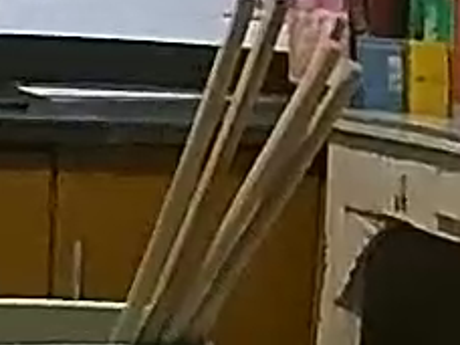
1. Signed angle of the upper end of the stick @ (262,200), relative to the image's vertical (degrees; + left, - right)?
-30
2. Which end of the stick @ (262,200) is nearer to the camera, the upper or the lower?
The upper end
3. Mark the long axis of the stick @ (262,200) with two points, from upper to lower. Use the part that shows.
(342,55) and (176,343)
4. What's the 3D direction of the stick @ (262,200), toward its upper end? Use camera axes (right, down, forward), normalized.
(0.49, -0.83, -0.27)
